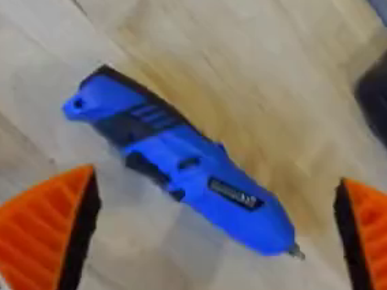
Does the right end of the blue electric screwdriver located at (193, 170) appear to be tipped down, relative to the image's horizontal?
yes

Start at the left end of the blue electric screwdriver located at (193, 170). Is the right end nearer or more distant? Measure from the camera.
more distant

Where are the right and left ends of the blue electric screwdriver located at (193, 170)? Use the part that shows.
(301, 259) and (84, 79)

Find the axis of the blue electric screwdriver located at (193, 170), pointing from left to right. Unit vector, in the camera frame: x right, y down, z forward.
(0.73, 0.62, 0.28)

